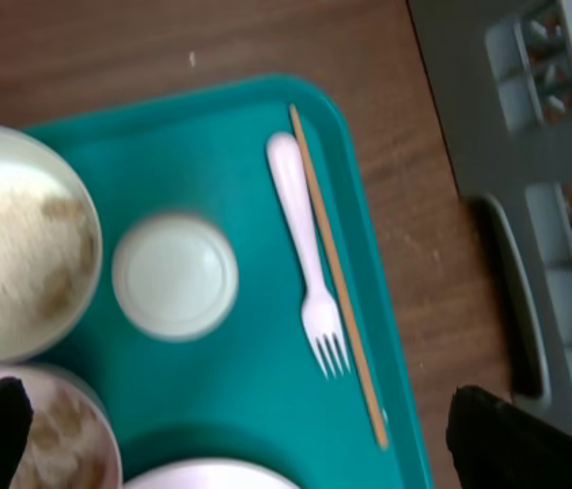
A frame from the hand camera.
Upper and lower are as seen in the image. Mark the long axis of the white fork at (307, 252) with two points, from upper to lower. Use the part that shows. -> (279, 132) and (335, 375)
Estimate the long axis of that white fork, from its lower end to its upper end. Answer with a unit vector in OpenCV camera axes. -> [-0.23, -0.97, -0.11]
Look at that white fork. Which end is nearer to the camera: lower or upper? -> Upper.
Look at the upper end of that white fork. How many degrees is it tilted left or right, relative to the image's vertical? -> Left by 13 degrees.
